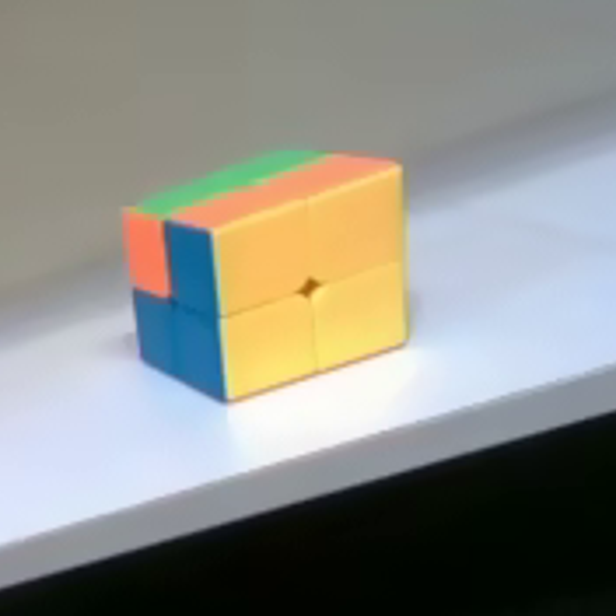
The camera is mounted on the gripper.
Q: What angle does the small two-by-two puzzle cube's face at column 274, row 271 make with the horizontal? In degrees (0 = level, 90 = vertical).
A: 89 degrees
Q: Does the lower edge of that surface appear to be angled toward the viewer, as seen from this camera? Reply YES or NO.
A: NO
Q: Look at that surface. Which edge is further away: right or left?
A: the right edge
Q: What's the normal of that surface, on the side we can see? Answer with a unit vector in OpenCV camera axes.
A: (0.53, 0.28, -0.80)
